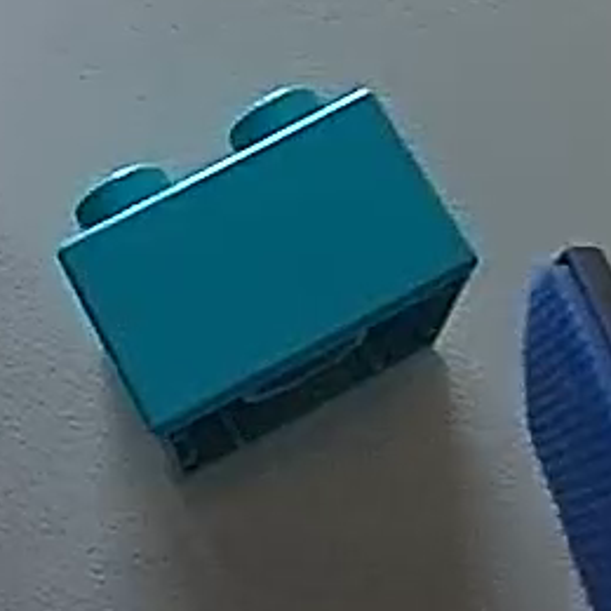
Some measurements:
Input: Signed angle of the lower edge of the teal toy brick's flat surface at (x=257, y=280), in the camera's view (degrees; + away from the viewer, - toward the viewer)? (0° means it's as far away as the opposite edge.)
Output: -15
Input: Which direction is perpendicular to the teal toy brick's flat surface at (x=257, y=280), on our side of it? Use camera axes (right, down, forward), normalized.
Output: x=0.02, y=-0.24, z=-0.97
